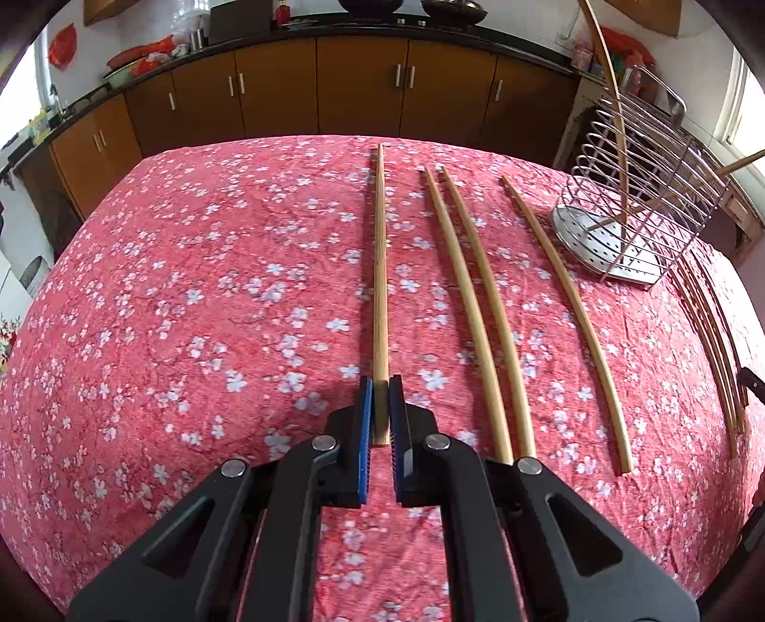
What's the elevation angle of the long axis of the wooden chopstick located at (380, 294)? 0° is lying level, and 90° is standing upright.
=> 0 degrees
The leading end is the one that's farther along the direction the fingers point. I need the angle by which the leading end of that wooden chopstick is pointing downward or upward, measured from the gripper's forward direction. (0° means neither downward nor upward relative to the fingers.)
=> 40 degrees up
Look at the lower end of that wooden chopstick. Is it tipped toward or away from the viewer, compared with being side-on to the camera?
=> toward
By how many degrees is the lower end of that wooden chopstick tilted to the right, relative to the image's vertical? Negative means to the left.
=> 0
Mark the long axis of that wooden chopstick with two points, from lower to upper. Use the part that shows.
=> (380, 445) and (380, 143)
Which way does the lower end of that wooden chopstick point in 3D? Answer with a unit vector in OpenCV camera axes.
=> [0.00, 0.83, -0.56]
